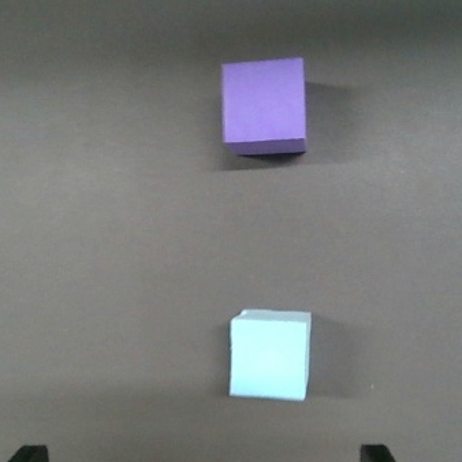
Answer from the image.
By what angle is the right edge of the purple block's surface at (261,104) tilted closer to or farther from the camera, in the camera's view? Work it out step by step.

Normal (right, down, forward): (-0.17, -0.01, -0.99)
Result: 7° closer

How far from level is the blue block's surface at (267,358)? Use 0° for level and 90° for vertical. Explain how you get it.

Normal (right, down, forward): (-0.20, 0.03, -0.98)
Up: (-0.17, -0.02, -0.99)
Result: 3°

